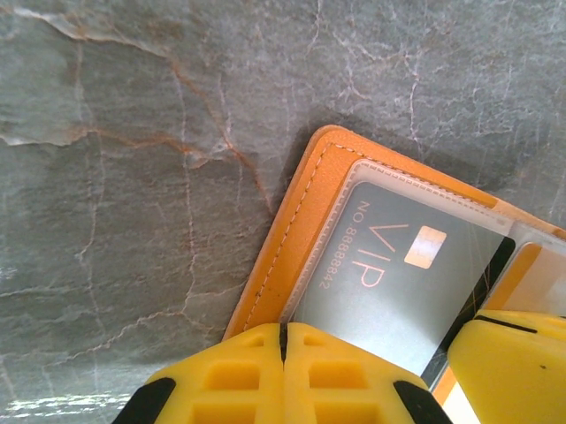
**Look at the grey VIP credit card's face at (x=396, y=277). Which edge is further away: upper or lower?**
the lower edge

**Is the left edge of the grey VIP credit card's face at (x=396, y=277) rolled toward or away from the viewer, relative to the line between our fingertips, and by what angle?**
toward the viewer by 13°

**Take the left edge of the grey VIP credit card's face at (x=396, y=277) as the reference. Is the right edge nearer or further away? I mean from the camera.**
further away

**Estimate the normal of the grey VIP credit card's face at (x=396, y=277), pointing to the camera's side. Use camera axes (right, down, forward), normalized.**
(0.21, 0.31, -0.92)

